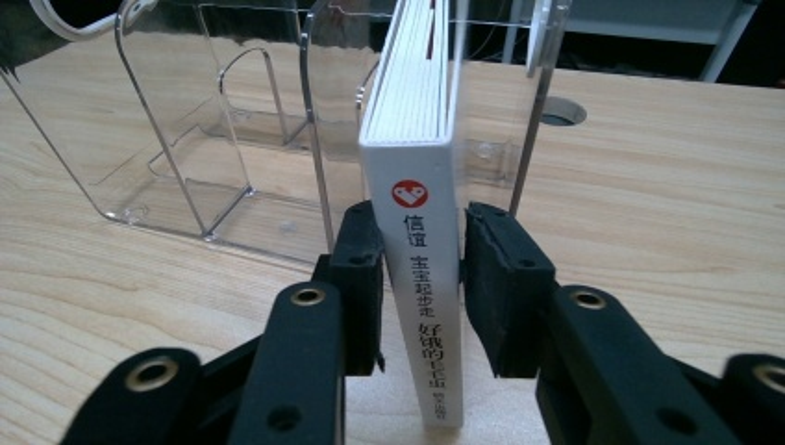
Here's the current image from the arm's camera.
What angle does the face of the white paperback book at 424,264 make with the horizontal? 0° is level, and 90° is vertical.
82°.
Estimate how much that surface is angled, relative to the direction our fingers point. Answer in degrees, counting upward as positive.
-19
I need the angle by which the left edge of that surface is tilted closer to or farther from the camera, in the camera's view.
2° farther from the camera.
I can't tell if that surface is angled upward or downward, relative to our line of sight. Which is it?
Downward.
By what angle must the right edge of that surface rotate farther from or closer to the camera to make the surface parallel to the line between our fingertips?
Turn it 5° farther from the camera.
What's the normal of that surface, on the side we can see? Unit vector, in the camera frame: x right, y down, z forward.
x=-0.09, y=0.59, z=-0.80
